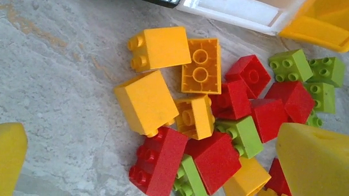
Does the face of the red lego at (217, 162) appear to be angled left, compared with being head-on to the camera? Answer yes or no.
No
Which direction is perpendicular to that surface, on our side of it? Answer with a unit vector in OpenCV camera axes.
[0.49, 0.00, -0.87]
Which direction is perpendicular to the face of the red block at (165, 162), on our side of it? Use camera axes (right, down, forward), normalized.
[0.48, -0.01, -0.88]
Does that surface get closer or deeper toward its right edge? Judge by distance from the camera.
Deeper
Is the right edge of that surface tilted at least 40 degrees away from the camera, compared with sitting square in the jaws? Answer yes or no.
No
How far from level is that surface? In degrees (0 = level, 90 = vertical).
2 degrees
